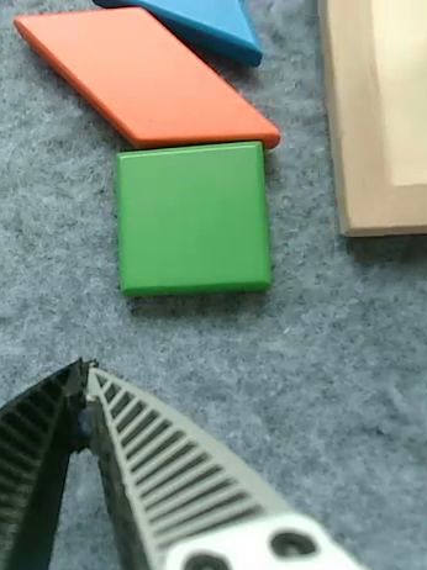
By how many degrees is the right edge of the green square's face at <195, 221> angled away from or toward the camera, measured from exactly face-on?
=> toward the camera by 2 deg
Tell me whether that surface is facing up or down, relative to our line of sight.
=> up
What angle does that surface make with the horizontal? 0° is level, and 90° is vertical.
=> 1 deg
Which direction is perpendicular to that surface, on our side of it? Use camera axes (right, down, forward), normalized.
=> (0.01, -0.13, -0.99)
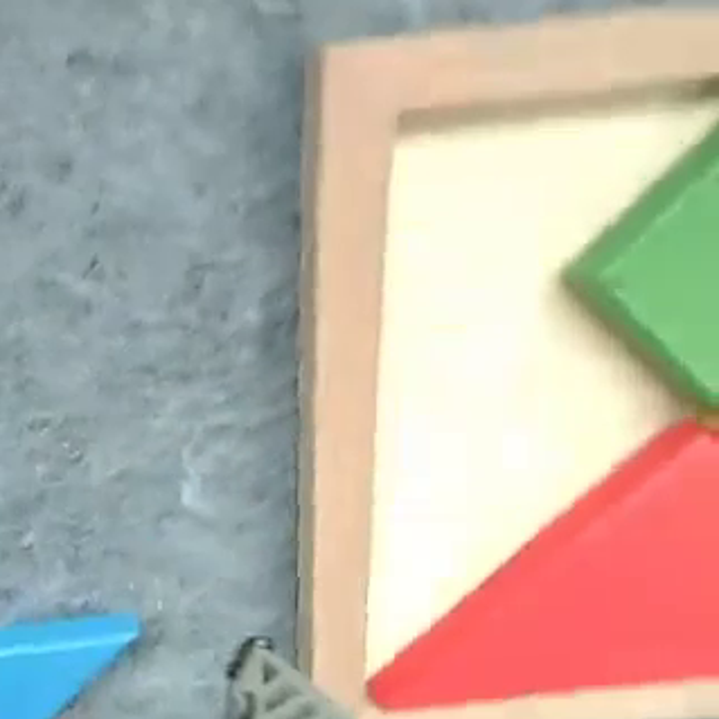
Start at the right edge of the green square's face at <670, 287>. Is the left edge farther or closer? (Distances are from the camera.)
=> closer
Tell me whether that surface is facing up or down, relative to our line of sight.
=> down
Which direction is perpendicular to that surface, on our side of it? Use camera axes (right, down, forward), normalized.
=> (0.31, 0.27, -0.91)
